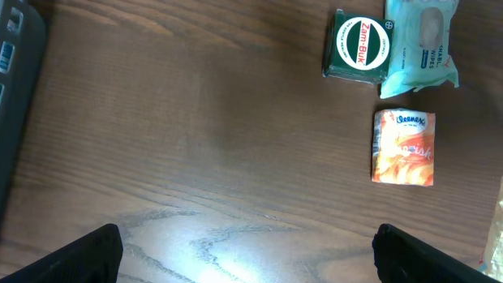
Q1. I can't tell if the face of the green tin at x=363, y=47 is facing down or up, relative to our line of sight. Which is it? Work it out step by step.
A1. Normal (right, down, forward): [0.03, -0.08, -1.00]
Result: Up.

